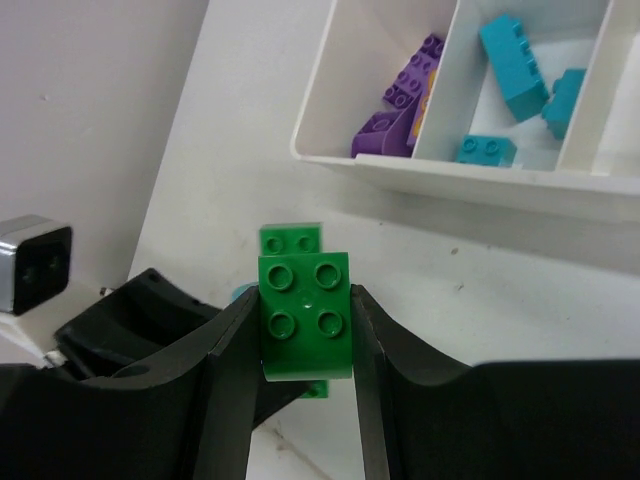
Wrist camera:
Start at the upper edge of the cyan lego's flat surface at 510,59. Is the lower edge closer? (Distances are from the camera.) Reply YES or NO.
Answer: YES
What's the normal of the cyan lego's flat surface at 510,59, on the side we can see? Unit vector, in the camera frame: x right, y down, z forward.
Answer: (-0.64, -0.20, -0.74)
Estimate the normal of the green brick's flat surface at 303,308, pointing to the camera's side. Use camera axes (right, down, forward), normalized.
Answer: (-0.08, -0.14, -0.99)
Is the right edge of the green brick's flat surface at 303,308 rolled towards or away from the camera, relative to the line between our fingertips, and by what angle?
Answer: 4 degrees towards
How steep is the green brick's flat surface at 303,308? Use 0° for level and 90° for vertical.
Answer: 37 degrees
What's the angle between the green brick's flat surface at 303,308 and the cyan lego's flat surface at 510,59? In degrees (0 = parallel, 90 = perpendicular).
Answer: 36 degrees
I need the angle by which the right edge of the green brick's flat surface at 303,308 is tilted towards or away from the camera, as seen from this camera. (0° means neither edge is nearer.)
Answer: 7 degrees towards
